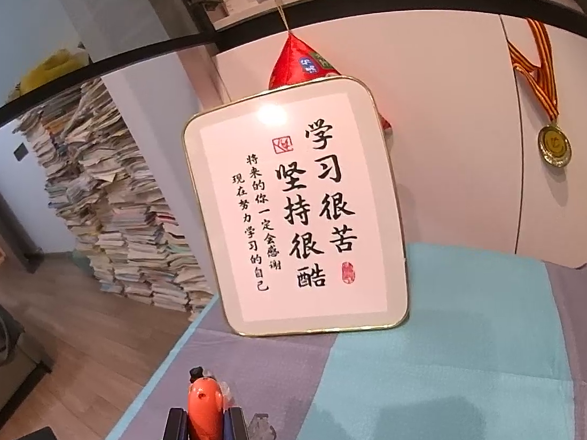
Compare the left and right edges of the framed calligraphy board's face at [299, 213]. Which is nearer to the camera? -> The right edge.
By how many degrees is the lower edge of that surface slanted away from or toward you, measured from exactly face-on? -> Away from me by 3 degrees.
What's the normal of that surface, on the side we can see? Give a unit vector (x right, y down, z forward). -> (-0.19, 0.06, -0.98)
